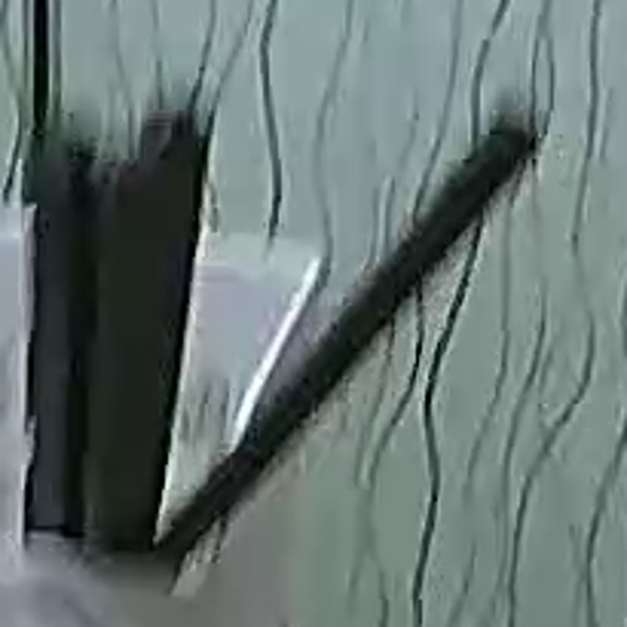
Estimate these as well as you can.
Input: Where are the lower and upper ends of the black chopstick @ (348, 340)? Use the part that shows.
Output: (163, 560) and (529, 117)
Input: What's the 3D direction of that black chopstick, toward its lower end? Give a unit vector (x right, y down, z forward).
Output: (-0.51, 0.63, 0.59)
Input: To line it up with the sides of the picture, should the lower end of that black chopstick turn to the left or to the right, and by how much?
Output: turn it 40° right
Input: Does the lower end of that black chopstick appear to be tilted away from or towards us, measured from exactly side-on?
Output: away
